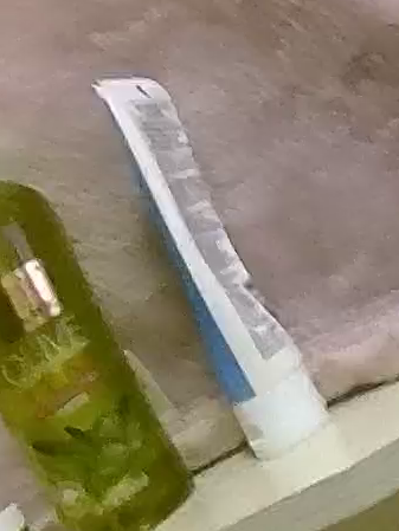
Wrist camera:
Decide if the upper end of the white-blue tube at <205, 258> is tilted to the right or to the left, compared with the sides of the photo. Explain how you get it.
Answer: Ends: upper <126, 66>; lower <296, 449>
Result: left
